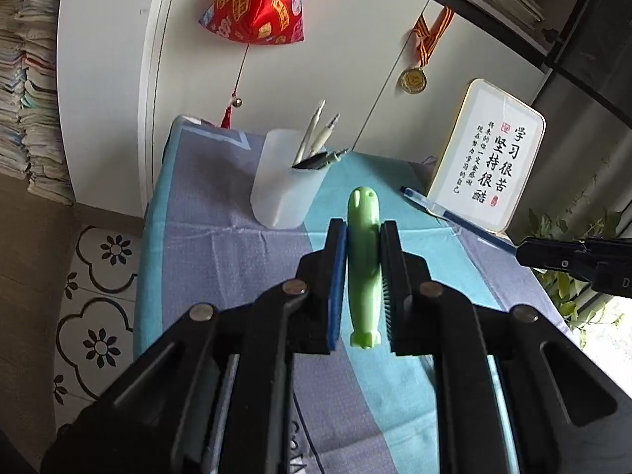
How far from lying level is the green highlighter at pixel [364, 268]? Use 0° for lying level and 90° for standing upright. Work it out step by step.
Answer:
Ends: lower [366, 348]; upper [361, 186]
Axis, upper to lower (right, down, forward): x=-0.01, y=1.00, z=-0.09
Up: x=0.32, y=-0.60, z=-0.73
Result: 33°
